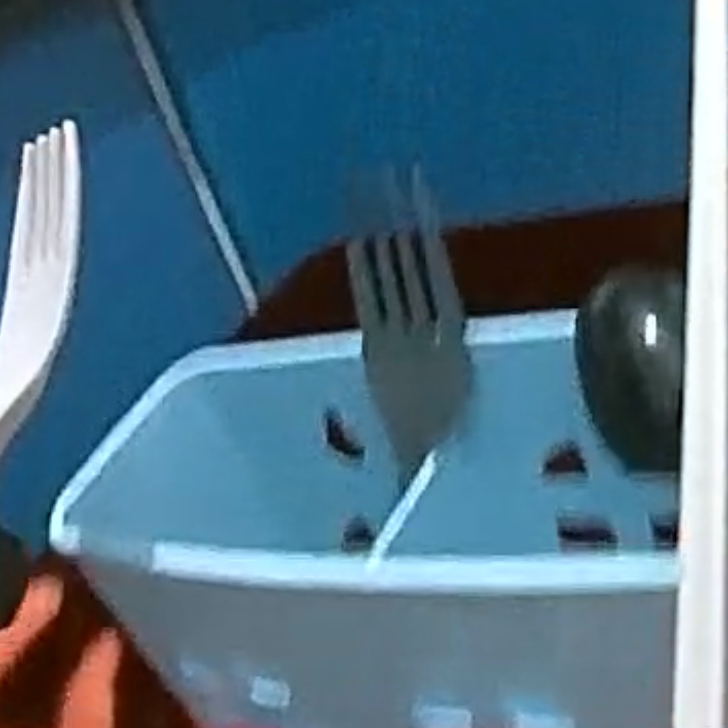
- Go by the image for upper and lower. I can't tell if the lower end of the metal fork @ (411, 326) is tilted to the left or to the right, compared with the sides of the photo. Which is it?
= to the right
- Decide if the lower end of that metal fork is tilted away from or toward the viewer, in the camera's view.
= away from the viewer
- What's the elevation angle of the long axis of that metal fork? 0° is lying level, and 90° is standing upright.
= 76 degrees
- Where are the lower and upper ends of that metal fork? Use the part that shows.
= (437, 482) and (389, 170)
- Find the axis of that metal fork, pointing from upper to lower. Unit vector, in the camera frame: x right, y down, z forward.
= [0.17, 0.91, 0.38]
